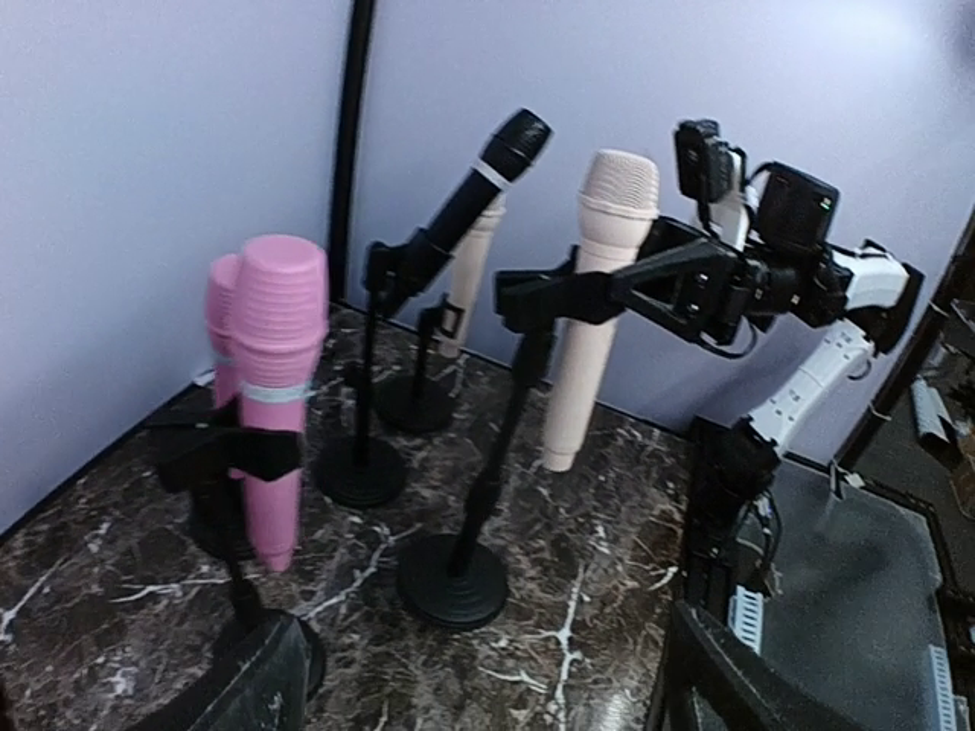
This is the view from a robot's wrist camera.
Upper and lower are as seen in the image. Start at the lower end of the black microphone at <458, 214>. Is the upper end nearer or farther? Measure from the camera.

nearer

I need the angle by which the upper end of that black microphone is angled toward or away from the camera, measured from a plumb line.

10 deg away from the camera

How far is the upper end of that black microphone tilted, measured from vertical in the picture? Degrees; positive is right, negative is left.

39

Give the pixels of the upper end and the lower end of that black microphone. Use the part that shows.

<539, 117> and <380, 314>

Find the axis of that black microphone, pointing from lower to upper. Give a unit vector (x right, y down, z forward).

(0.63, -0.71, -0.32)

